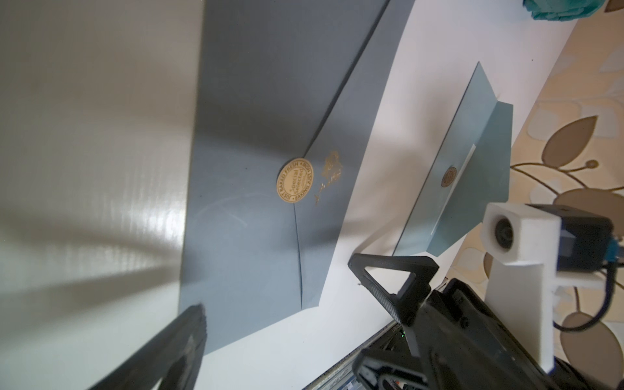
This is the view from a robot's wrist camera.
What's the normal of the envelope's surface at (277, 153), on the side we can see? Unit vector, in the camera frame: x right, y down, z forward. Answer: (0.60, 0.41, -0.69)
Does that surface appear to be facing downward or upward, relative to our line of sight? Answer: down
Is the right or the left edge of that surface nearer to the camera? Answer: left
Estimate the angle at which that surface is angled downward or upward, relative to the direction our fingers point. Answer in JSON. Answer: {"direction": "down", "degrees": 4}
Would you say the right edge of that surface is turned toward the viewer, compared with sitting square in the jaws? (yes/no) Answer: no
